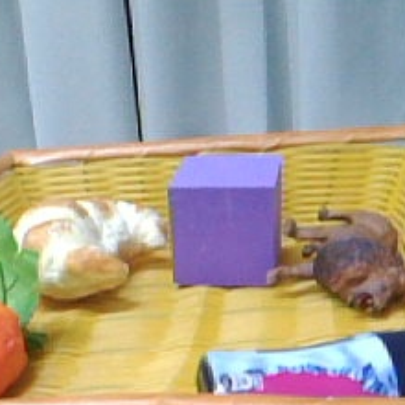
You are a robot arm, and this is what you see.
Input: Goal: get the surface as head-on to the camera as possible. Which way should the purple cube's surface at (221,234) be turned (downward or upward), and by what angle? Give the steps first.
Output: Normal (right, down, forward): (-0.17, 0.35, -0.92)
Result: turn it upward by 23°
